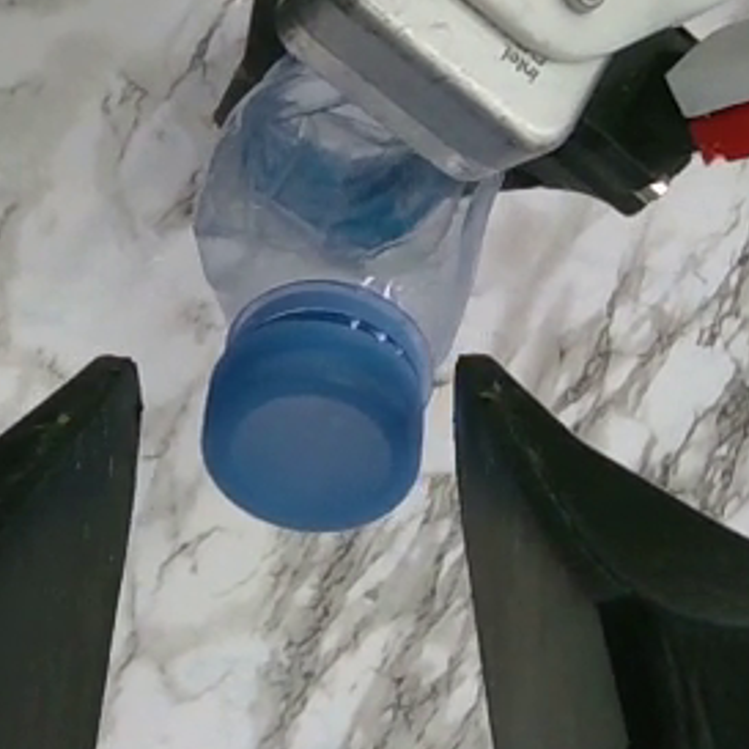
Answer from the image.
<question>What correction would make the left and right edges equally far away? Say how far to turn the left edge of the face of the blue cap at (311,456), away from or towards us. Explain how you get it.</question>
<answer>Normal (right, down, forward): x=-0.01, y=0.56, z=-0.83
Result: Turn it towards us by 4 deg</answer>
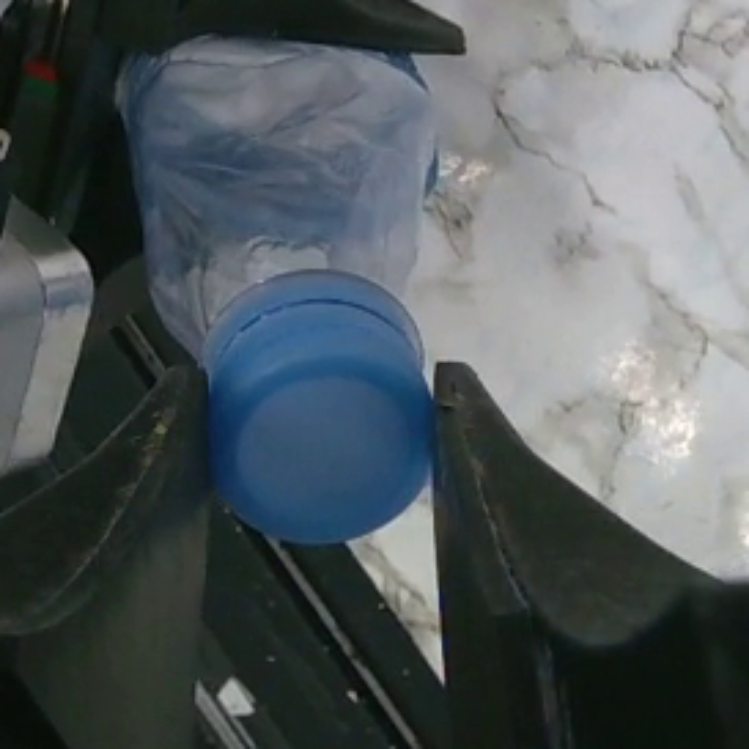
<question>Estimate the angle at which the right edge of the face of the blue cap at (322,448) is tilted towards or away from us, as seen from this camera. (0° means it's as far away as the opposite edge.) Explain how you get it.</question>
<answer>Normal (right, down, forward): x=0.14, y=0.46, z=-0.88
Result: Away by 7 deg</answer>
